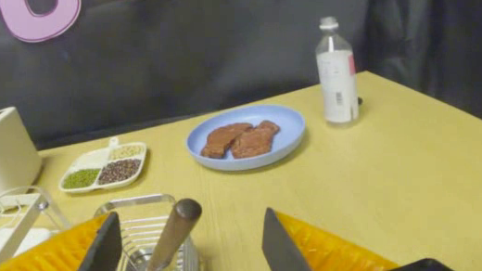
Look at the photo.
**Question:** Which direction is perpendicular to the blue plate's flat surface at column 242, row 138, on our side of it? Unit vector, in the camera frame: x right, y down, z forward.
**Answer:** [-0.23, -0.84, -0.49]

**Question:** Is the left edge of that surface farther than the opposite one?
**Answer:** yep

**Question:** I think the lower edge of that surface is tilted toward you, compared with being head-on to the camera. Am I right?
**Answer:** yep

